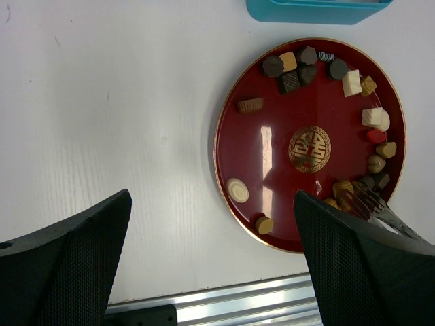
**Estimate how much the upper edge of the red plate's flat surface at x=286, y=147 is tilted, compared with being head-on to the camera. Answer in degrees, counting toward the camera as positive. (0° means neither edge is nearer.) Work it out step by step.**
Normal (right, down, forward): (0.23, 0.12, -0.97)
Result: 4

